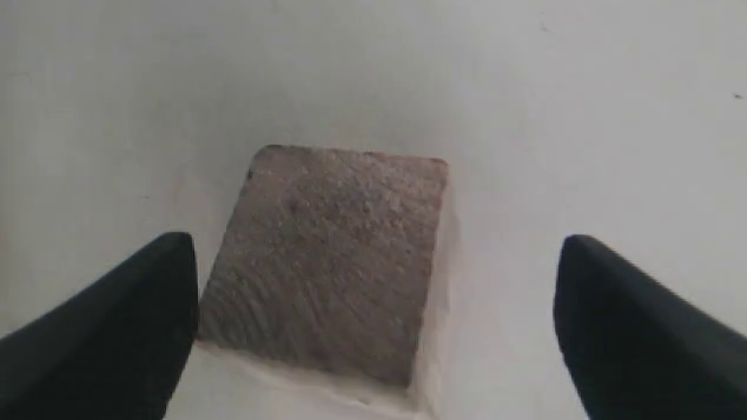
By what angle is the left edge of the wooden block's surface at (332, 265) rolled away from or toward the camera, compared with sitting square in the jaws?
away from the camera by 5 degrees
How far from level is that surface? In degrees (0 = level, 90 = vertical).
4 degrees
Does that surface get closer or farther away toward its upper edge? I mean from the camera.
farther away
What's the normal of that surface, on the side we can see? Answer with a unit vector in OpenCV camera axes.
(-0.06, -0.45, -0.89)
